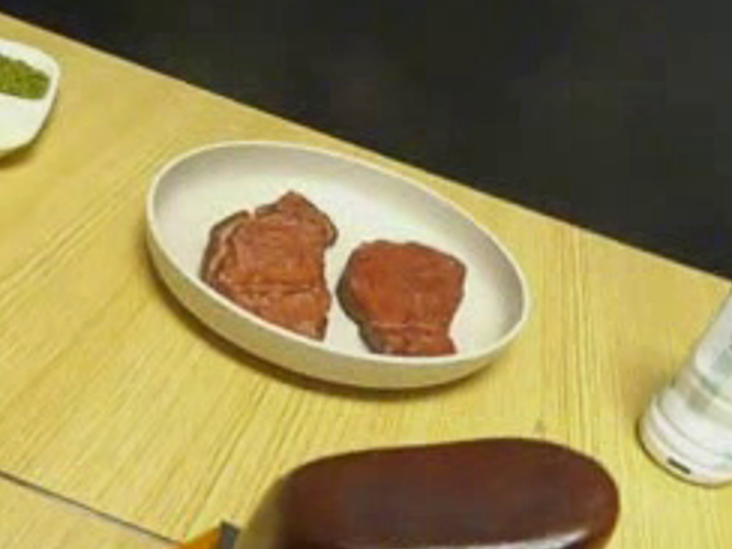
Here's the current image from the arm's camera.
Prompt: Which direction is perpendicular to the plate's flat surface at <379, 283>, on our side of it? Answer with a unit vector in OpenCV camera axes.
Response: [0.29, -0.79, -0.54]

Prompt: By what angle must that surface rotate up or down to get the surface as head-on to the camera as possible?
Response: Turn it 55 degrees down.

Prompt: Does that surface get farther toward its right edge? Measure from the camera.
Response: Yes.

